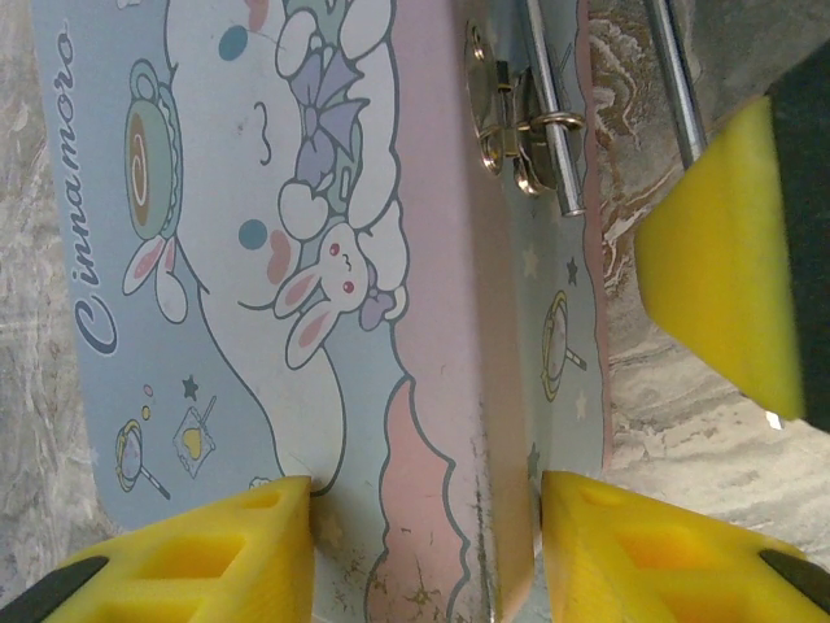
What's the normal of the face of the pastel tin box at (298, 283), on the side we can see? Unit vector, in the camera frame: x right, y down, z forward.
[-0.56, 0.10, -0.82]

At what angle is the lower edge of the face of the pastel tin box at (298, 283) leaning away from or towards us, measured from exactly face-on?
5 degrees away from us

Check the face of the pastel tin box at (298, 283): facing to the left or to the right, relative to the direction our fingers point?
to the left

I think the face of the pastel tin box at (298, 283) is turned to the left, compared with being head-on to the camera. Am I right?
yep

